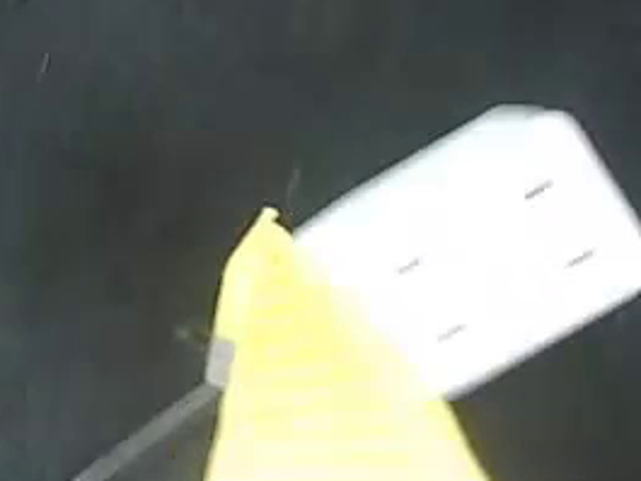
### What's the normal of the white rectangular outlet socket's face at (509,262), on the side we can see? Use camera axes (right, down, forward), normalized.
(0.26, 0.12, -0.96)

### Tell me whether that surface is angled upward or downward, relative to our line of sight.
down

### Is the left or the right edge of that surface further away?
right

